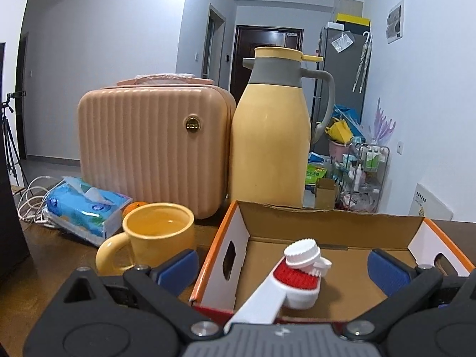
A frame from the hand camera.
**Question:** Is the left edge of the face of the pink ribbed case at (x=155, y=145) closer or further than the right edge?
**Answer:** Further.

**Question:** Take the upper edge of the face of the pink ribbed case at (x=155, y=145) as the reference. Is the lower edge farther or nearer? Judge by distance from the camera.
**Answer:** Farther.

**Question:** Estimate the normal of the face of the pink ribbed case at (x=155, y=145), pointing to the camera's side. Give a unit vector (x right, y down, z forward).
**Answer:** x=-0.15, y=0.32, z=-0.94

